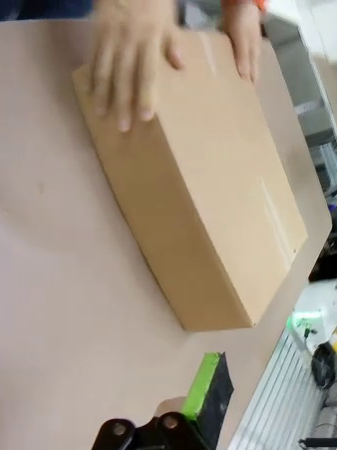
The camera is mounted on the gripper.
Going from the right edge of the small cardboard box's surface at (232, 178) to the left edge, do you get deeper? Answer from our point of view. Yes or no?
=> no
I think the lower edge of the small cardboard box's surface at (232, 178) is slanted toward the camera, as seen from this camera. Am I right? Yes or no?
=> yes
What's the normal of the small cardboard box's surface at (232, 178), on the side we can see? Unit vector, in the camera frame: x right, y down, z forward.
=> x=0.71, y=-0.20, z=-0.67
